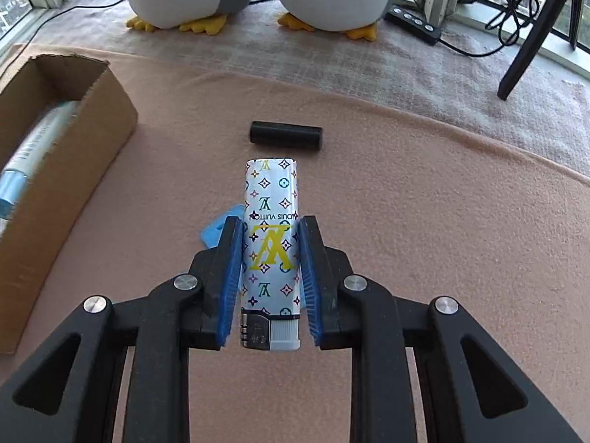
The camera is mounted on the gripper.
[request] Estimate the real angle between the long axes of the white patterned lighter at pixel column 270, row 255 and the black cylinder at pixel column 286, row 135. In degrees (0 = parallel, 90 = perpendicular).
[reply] 76°
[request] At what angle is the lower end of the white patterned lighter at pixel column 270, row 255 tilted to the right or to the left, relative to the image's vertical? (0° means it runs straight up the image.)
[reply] to the right by 1°
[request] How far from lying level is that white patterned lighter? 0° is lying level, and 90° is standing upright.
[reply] 7°
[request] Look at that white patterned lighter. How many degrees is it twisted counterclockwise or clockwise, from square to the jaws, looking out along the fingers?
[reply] counterclockwise by 2°
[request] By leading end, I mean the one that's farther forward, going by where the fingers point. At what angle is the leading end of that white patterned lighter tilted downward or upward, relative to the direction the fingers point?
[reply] upward by 47°
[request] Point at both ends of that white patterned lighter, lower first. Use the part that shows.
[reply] column 272, row 350 and column 268, row 158
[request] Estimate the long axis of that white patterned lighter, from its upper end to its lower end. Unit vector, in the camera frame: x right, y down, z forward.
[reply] (0.05, 0.97, -0.23)
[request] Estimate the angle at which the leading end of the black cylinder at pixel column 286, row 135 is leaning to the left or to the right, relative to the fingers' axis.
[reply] to the left by 75°
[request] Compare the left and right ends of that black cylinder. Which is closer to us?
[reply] the right end
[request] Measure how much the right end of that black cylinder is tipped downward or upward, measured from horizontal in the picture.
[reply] downward by 7°
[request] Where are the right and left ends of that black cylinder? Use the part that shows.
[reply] column 322, row 140 and column 249, row 131
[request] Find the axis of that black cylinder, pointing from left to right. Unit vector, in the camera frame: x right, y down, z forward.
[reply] (0.98, 0.18, -0.12)
